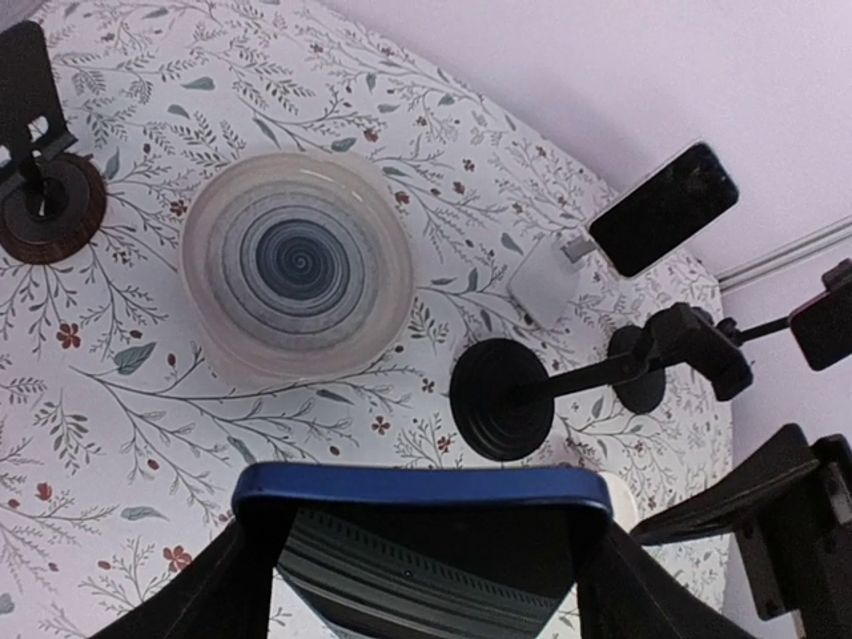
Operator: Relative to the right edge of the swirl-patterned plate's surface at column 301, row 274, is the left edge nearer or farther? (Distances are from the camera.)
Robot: nearer
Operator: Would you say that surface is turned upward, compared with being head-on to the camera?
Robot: yes
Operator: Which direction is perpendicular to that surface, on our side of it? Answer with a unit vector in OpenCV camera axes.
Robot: x=0.51, y=-0.29, z=-0.81
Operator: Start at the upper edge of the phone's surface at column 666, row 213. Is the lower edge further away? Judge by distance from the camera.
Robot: yes
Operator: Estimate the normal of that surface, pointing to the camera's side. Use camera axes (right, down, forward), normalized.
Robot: x=-0.32, y=0.47, z=-0.82
